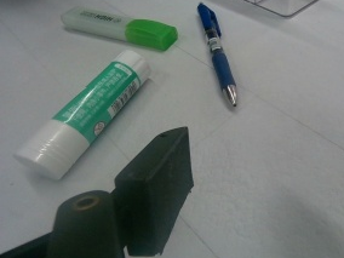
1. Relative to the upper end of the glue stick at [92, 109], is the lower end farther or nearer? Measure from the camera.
Nearer.
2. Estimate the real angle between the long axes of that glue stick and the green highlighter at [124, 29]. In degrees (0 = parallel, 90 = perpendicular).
87 deg.
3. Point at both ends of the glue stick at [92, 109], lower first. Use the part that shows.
[33, 170] and [142, 57]
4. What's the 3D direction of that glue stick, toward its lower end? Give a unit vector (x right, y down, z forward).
[-0.49, 0.75, -0.45]
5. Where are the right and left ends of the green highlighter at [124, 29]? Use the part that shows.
[176, 41] and [61, 14]
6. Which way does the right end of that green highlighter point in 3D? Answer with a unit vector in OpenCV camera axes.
[0.80, 0.29, -0.52]
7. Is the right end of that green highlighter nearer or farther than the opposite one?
Nearer.
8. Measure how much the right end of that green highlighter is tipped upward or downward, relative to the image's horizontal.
13 deg down.
